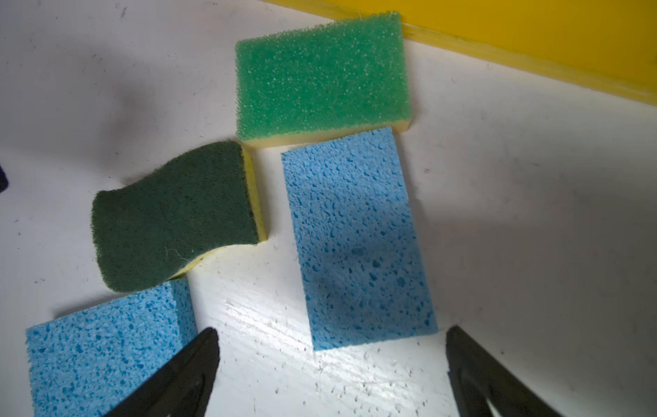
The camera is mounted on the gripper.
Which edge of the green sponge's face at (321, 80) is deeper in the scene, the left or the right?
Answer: the left edge
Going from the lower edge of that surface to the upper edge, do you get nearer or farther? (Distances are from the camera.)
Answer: farther
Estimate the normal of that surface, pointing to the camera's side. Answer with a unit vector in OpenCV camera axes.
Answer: (-0.16, -0.07, -0.98)
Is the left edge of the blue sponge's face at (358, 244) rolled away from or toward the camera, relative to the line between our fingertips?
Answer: away from the camera
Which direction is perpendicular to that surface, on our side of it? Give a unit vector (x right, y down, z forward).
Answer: (-0.15, -0.10, -0.98)
